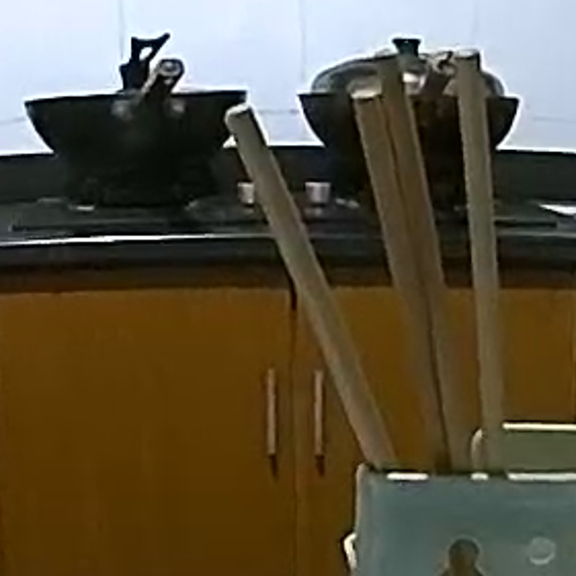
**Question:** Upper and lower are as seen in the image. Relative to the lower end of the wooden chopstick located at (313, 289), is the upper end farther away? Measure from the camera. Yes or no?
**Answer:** no

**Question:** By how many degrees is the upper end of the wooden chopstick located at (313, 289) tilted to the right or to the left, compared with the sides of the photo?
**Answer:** 22 deg left

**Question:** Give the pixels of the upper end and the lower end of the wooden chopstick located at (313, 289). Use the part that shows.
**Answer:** (235, 108) and (386, 472)

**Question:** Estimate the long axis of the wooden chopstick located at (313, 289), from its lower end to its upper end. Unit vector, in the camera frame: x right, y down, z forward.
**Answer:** (-0.35, -0.84, -0.41)

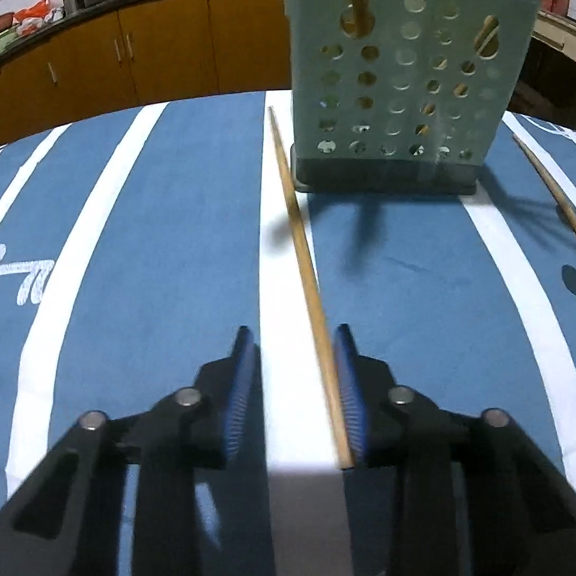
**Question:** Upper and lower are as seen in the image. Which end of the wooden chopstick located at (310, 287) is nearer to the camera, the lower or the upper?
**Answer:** lower

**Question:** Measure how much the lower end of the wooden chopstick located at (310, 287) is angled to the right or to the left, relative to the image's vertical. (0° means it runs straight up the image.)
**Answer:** 12 deg right

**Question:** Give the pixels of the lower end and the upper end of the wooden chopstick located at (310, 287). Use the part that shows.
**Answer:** (348, 468) and (270, 106)

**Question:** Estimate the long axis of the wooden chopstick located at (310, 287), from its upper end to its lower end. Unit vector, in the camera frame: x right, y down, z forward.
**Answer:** (0.14, 0.83, -0.54)

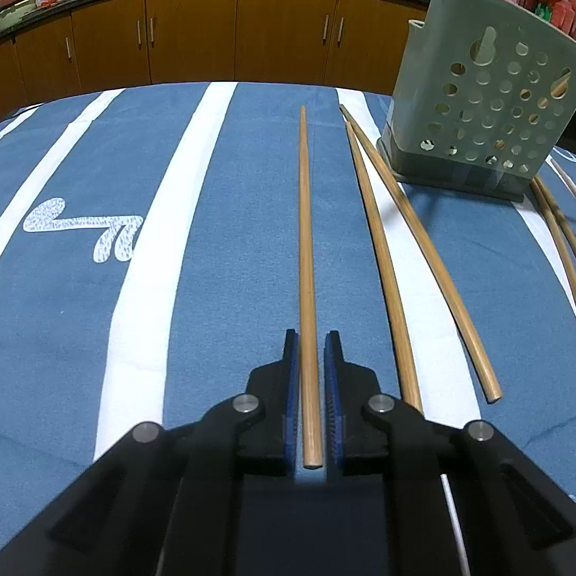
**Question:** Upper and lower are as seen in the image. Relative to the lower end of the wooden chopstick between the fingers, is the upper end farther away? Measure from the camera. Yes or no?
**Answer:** yes

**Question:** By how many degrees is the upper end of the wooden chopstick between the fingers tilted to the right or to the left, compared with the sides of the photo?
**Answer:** 1 deg left

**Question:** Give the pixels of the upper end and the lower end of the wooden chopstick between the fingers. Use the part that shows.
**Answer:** (303, 106) and (311, 469)

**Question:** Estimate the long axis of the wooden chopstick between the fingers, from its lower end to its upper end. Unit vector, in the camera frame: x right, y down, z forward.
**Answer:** (0.02, -0.81, 0.58)

